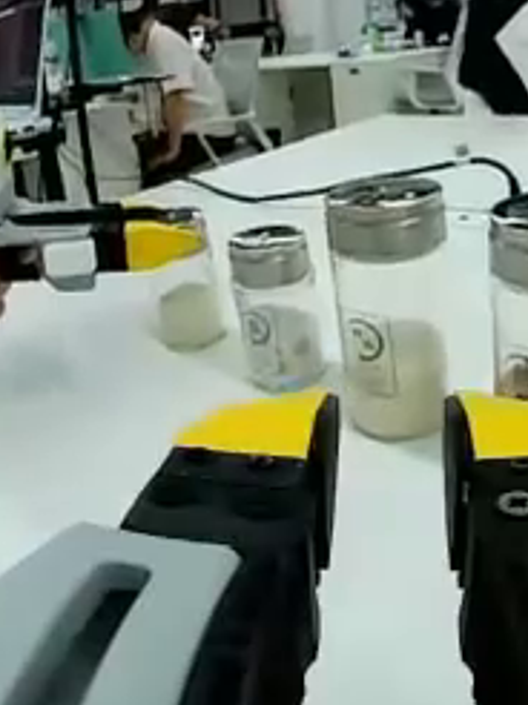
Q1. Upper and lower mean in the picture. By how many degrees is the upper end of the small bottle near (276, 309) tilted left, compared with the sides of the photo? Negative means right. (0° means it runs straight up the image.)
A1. 6

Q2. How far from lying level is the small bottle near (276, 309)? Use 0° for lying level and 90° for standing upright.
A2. 87 deg

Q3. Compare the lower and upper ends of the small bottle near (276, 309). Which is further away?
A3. the lower end

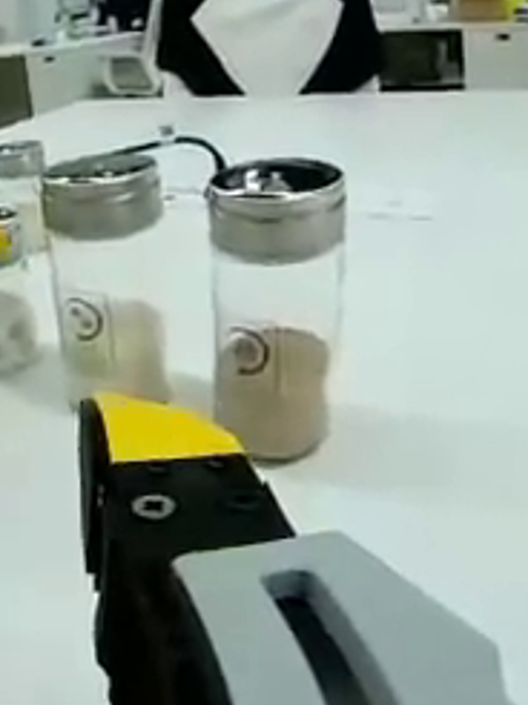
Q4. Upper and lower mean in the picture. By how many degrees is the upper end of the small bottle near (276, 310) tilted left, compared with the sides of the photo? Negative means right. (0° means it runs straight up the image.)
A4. -1

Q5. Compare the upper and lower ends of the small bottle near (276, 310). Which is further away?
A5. the lower end

